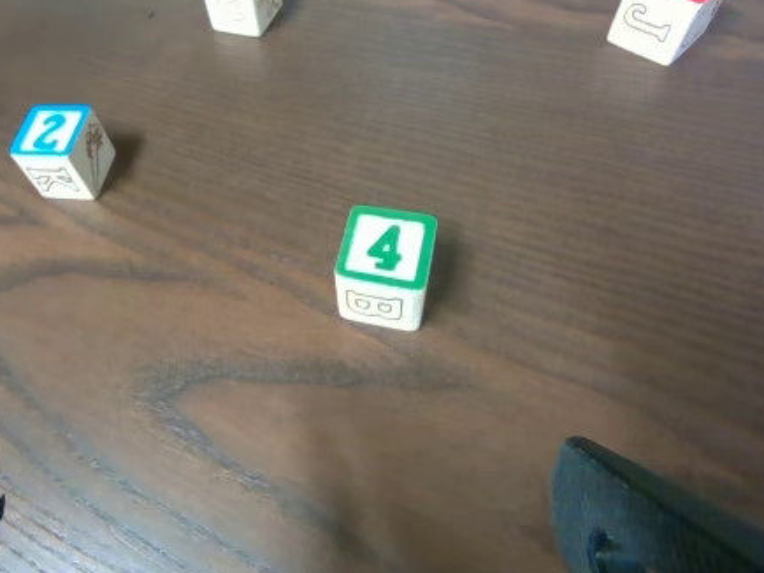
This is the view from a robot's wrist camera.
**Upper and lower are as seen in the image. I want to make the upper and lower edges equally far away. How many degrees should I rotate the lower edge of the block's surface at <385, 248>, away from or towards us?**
turn it 31° away from us

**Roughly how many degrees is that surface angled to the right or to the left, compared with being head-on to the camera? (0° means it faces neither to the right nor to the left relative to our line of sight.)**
0°

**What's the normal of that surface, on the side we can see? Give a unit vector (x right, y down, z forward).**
[-0.01, -0.47, -0.88]

